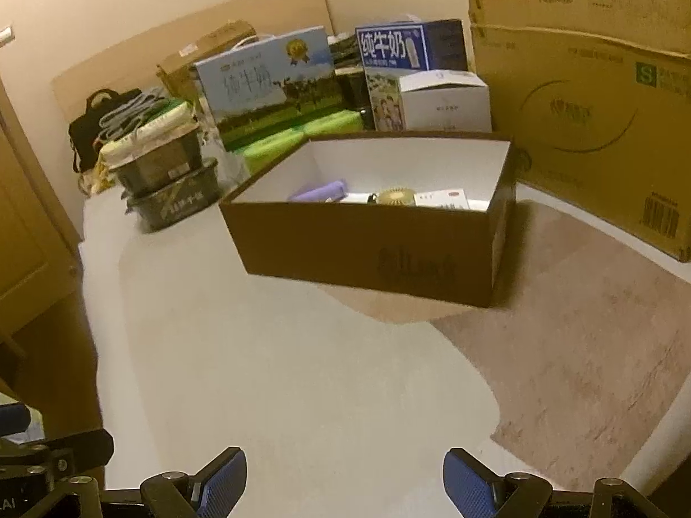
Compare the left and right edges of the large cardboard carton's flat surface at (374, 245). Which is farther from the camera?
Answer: The left edge.
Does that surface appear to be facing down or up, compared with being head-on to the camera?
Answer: Down.
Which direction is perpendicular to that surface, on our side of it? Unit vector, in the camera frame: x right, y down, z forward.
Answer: (-0.42, 0.59, -0.69)
